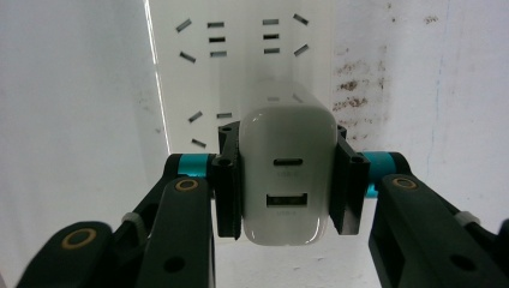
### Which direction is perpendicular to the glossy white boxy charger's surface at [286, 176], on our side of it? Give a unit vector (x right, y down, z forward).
(0.01, 0.32, -0.95)

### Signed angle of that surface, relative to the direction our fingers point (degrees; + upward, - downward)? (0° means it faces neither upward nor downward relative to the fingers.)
-1

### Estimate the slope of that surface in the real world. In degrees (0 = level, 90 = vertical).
5°

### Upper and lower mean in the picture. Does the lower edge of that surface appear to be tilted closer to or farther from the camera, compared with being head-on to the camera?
farther

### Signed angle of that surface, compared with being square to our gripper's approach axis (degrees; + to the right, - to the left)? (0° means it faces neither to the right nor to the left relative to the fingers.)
0

